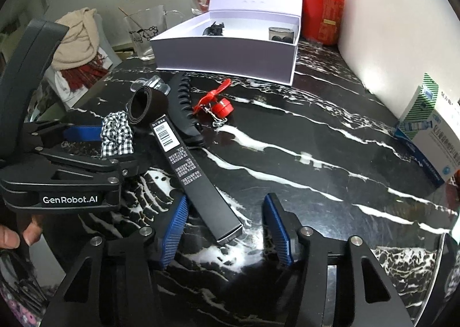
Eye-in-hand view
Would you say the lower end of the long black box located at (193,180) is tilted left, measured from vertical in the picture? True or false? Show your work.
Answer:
Ends: lower (233,239); upper (158,118)
Result: False.
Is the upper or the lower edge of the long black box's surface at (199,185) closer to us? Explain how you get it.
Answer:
Normal (right, down, forward): [-0.08, -0.52, -0.85]
Result: The lower edge.
